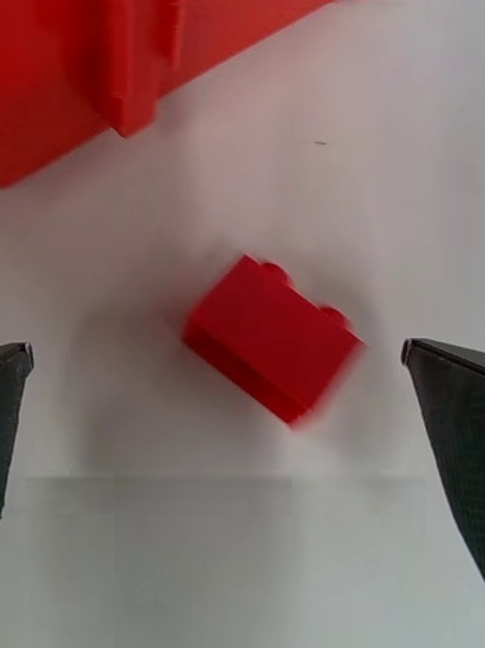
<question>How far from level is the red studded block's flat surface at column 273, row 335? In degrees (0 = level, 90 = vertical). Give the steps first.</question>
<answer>Normal (right, down, forward): [0.11, -0.29, -0.95]
Up: [0.17, -0.37, -0.91]
Result: 6°</answer>
